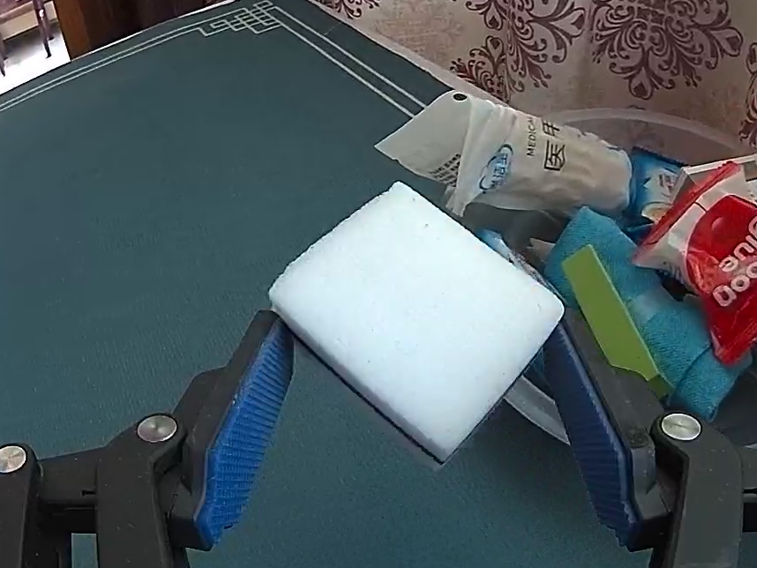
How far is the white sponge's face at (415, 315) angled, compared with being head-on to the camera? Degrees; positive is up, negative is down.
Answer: 24
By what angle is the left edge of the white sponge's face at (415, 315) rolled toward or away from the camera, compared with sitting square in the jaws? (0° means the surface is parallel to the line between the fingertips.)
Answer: 8° toward the camera.
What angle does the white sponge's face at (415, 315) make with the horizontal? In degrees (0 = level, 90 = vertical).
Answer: 14°.
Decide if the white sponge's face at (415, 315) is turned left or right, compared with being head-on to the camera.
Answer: Right.
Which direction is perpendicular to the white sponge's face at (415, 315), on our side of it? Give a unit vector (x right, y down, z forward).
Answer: x=0.09, y=-0.46, z=-0.88
